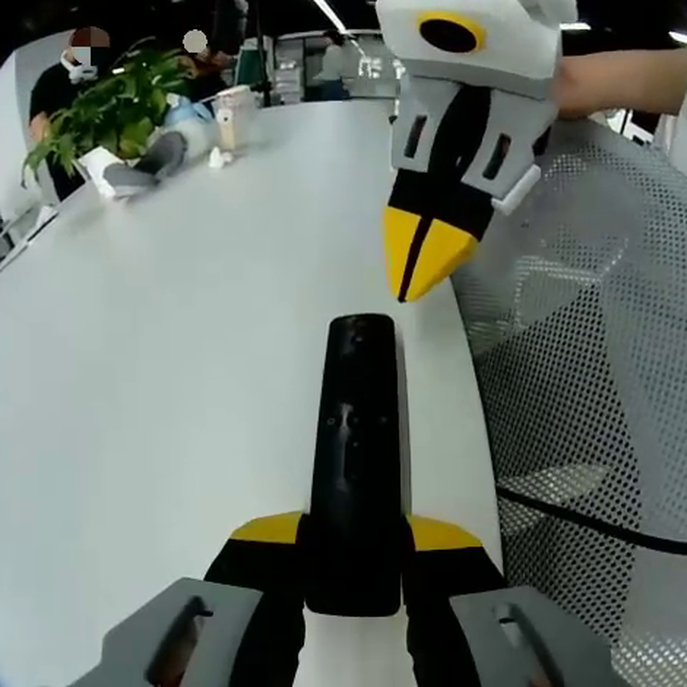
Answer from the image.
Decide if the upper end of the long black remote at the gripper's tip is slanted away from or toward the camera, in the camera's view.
away
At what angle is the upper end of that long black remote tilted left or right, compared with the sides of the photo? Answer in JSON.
{"direction": "right", "degrees": 4}
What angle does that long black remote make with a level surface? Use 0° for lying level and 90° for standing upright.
4 deg
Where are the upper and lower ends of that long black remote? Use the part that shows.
x=367, y=314 and x=345, y=615
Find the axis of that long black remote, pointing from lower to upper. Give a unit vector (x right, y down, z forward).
[0.09, -0.81, 0.58]
